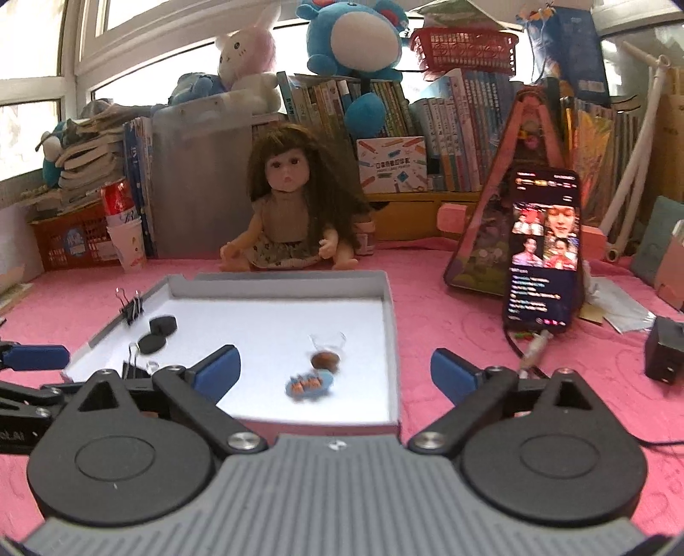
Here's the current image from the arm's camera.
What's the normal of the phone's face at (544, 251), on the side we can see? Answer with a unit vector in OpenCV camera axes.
(-0.52, 0.08, -0.85)
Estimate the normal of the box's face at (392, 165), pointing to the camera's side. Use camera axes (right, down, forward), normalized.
(-0.06, 0.39, -0.92)
